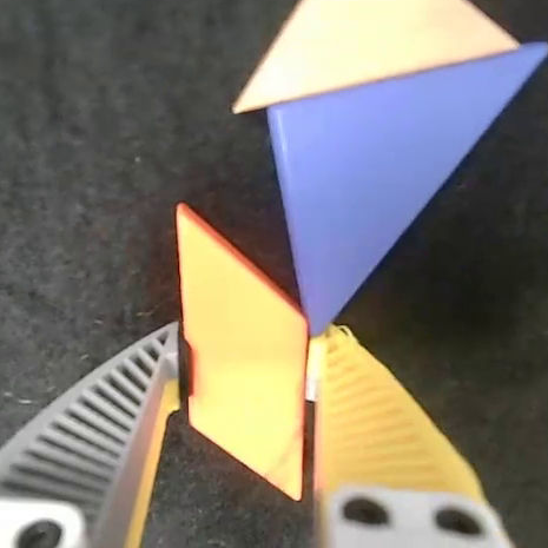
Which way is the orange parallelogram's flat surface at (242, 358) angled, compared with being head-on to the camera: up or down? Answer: Down
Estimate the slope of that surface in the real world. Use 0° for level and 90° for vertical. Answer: 3°
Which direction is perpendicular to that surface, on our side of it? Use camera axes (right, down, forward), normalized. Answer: [0.03, 0.41, -0.91]
